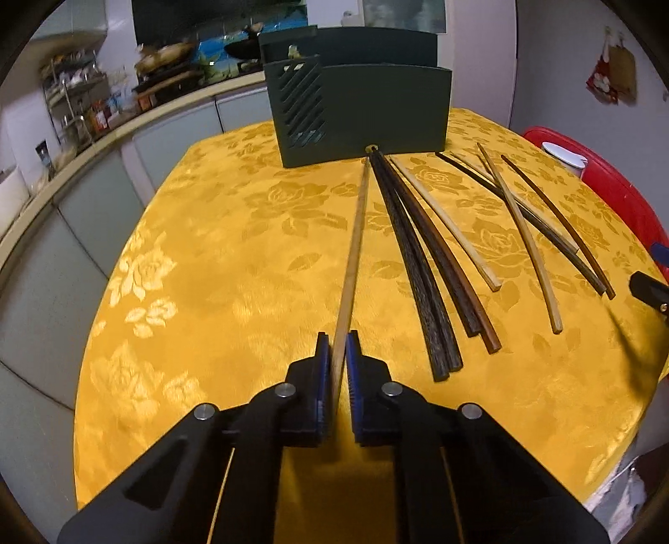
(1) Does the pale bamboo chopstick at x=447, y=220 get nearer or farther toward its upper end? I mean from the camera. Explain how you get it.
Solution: Ends: upper x=389, y=155; lower x=497, y=291
Axis, lower to upper (right, down, forward): x=-0.19, y=-0.72, z=0.67
Result: Farther
